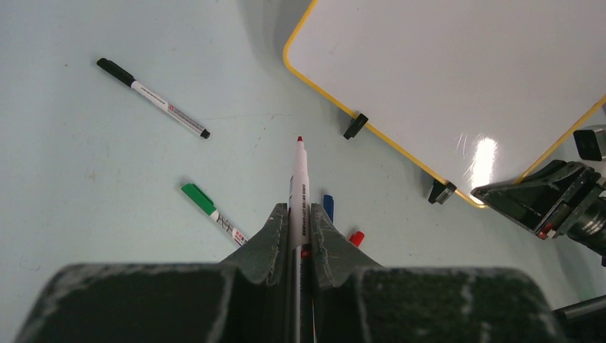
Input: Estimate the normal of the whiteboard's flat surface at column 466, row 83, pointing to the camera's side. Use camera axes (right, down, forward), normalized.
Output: (-0.17, 0.35, -0.92)
